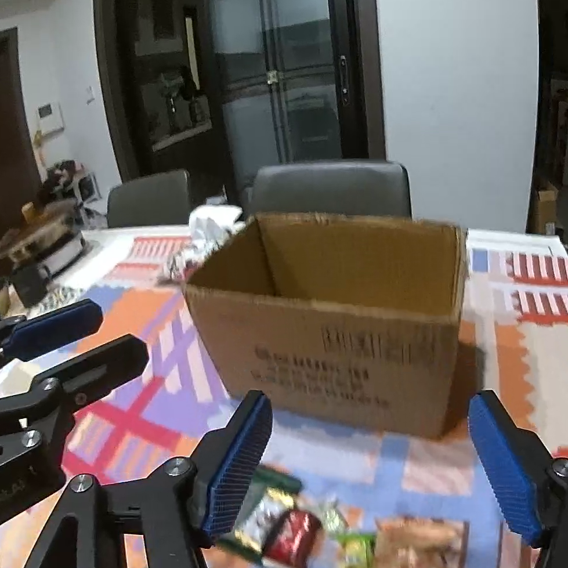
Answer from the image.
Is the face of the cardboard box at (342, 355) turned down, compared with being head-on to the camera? yep
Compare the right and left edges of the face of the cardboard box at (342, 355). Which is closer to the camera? the right edge
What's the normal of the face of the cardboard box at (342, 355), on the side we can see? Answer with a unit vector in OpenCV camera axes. [-0.43, 0.58, -0.69]
